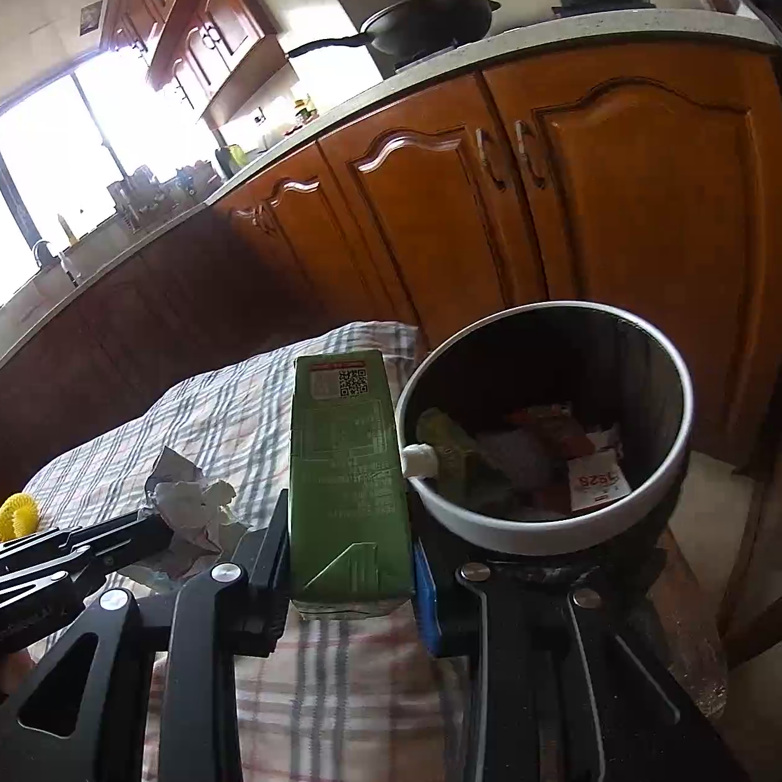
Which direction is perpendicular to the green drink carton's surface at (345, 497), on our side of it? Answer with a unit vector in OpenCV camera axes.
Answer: x=0.05, y=-0.62, z=-0.78
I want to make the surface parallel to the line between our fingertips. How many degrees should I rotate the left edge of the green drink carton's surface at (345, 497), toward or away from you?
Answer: turn it 3° toward me
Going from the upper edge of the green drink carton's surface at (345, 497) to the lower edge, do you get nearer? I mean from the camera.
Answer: yes
